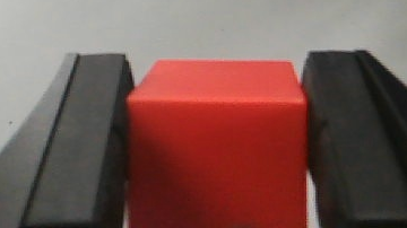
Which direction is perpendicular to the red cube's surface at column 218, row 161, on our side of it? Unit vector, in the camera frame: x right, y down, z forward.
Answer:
x=-0.04, y=0.49, z=-0.87
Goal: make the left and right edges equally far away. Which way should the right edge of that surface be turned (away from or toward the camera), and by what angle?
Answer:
Turn it away from the camera by 1°
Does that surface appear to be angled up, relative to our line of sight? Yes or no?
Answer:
No
